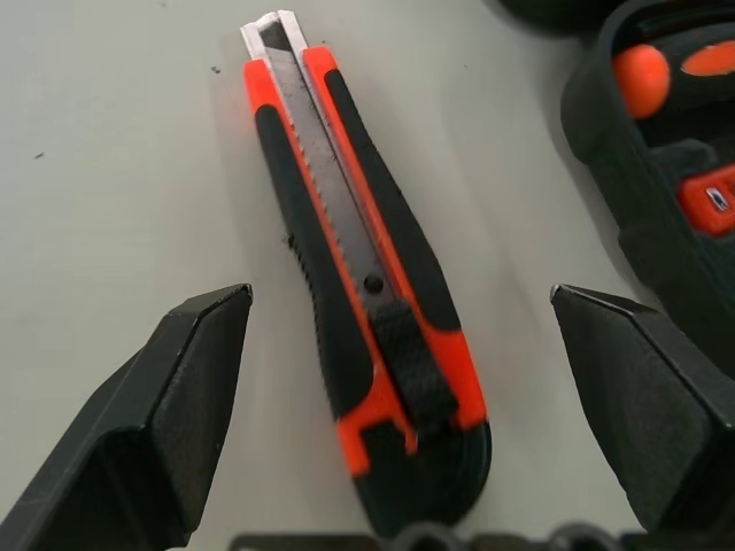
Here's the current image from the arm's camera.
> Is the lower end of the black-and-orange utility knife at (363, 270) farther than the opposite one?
nope
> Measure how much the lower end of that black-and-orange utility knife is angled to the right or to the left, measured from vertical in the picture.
19 degrees right
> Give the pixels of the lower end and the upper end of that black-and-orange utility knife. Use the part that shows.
(450, 523) and (275, 12)
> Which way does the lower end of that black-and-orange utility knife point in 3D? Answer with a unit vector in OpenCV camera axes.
(0.31, 0.91, -0.28)
